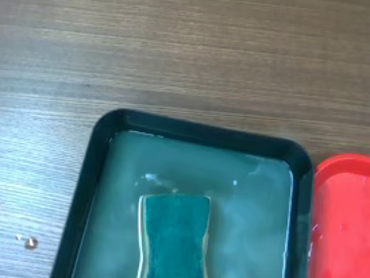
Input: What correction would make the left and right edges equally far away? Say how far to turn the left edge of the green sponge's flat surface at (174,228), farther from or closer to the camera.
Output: Turn it closer to the camera by 1°
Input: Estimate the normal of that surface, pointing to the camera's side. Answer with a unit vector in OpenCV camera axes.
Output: [0.00, -0.22, -0.97]
